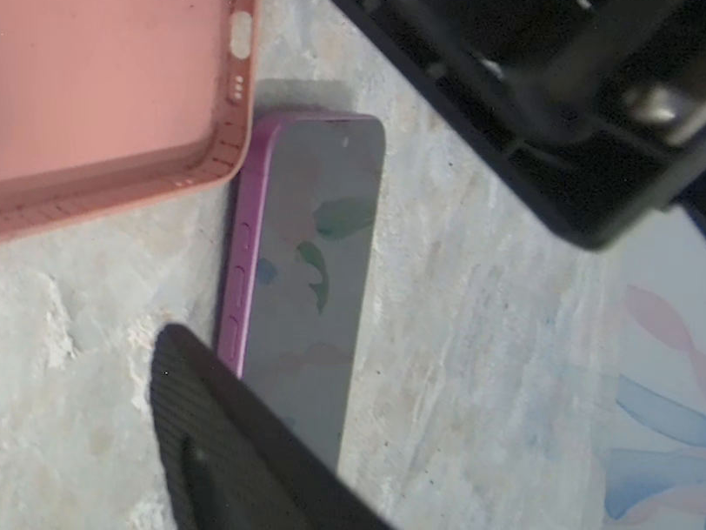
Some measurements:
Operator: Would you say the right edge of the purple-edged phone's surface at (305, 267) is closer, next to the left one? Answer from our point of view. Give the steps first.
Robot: Normal (right, down, forward): [0.88, 0.32, -0.35]
Result: no
